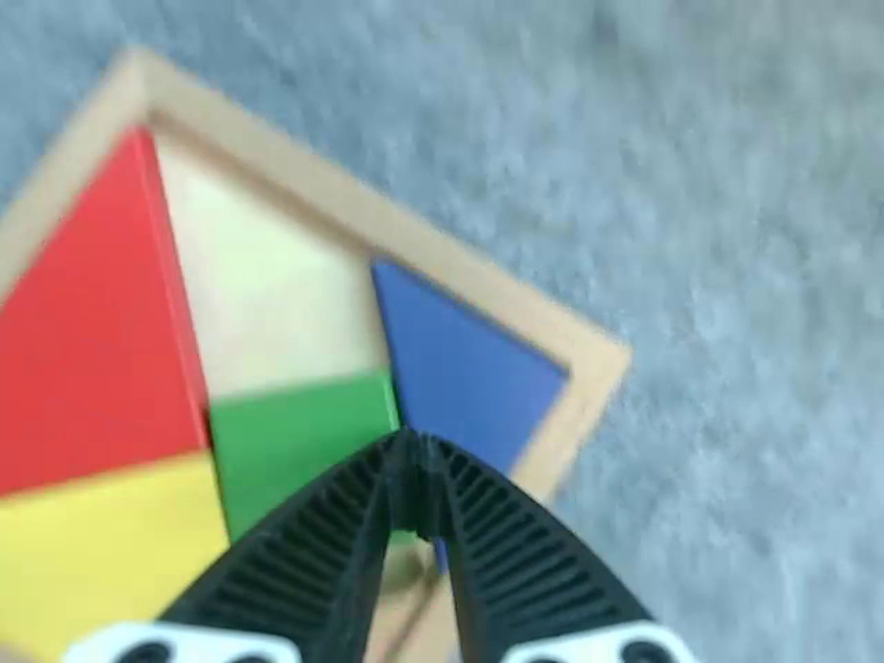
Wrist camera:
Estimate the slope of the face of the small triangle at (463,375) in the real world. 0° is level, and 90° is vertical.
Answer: 1°
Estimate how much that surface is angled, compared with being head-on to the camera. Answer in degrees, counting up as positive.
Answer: 0
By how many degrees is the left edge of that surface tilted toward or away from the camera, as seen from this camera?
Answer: toward by 7°
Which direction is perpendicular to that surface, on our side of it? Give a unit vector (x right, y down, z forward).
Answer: (0.08, -0.07, -0.99)
